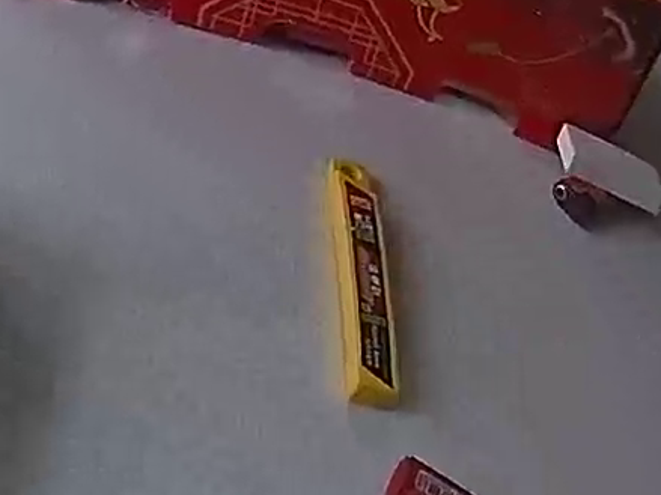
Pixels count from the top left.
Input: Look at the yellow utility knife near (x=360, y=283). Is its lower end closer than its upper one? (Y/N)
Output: Y
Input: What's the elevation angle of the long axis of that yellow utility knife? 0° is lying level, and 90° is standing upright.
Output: 0°
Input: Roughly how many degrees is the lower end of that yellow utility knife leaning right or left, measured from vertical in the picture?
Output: 6° right
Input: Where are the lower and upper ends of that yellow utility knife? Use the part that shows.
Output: (x=369, y=409) and (x=343, y=158)
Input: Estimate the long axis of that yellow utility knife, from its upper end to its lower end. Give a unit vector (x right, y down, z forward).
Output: x=0.05, y=0.70, z=-0.71
